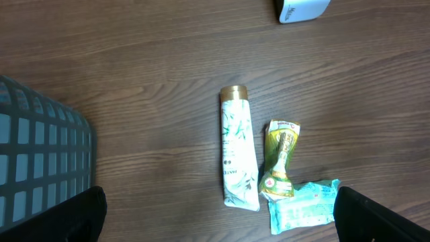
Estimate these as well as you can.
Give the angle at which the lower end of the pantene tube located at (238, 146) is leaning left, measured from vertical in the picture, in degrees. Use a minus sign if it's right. -3
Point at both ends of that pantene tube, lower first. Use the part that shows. (242, 211) and (234, 86)
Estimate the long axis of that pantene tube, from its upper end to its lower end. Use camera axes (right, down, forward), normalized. x=0.05, y=0.99, z=-0.13
